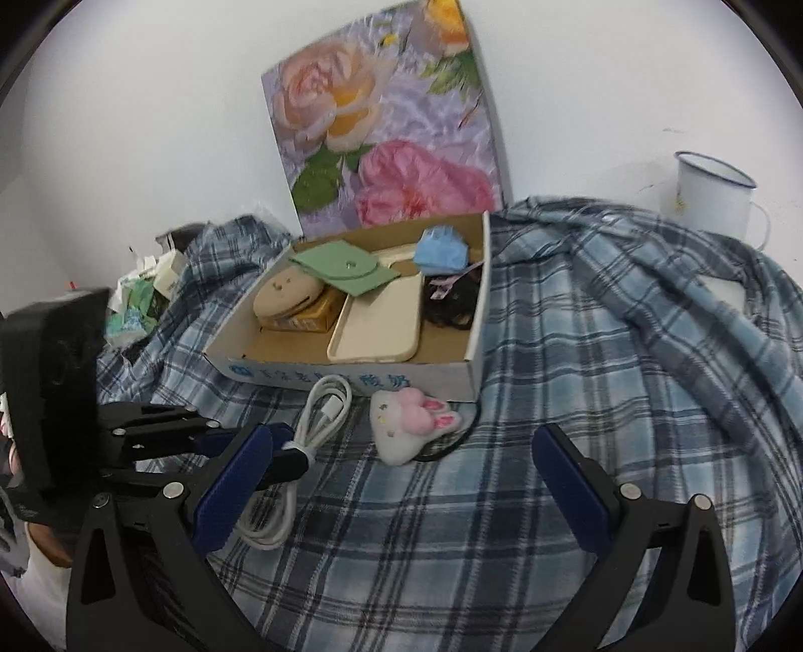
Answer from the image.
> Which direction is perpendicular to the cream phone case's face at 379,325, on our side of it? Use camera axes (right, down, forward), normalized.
(-0.31, -0.69, -0.65)
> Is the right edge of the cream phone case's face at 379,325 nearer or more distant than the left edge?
Nearer
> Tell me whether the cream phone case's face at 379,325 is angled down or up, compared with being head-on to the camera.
Up
